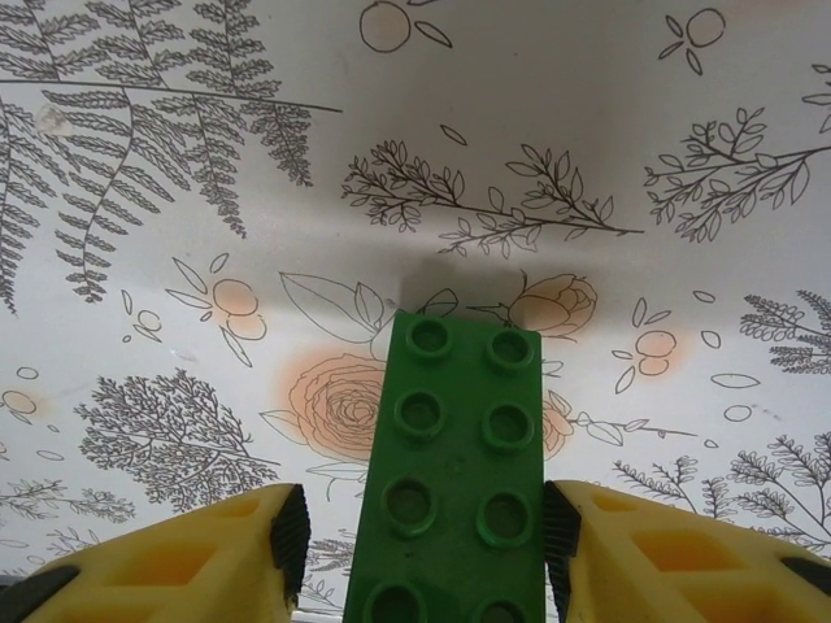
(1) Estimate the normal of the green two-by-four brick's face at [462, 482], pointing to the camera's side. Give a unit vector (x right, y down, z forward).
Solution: [0.06, -0.52, -0.85]
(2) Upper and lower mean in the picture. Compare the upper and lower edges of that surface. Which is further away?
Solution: upper
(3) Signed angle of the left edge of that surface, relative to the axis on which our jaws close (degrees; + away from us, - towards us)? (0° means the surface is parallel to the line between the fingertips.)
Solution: -5
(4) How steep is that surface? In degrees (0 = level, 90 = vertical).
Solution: 65°
